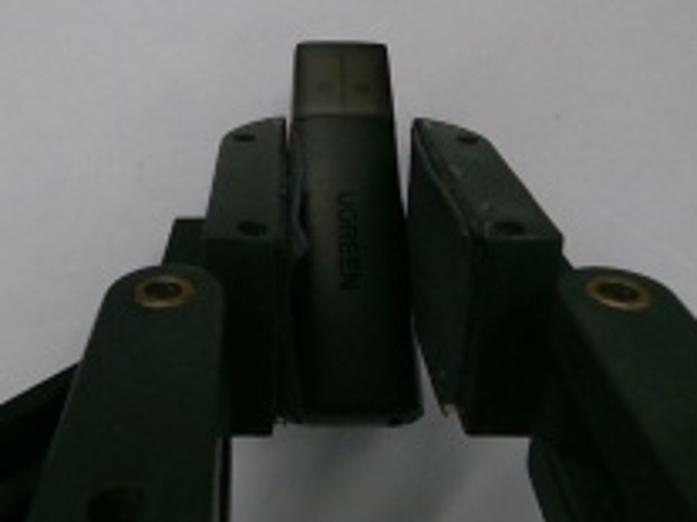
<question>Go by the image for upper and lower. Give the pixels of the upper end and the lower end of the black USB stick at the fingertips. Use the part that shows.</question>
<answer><334, 43> and <363, 423></answer>
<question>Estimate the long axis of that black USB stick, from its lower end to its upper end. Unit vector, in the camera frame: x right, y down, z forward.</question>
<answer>x=-0.06, y=-0.92, z=0.39</answer>
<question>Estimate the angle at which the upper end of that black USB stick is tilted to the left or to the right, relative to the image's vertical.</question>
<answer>to the left by 4 deg</answer>
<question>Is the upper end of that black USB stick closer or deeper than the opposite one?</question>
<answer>deeper</answer>
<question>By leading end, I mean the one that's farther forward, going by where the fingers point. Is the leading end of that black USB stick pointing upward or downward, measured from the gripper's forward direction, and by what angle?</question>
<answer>upward by 43 deg</answer>
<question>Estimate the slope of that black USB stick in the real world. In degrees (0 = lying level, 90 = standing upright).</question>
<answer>2 deg</answer>
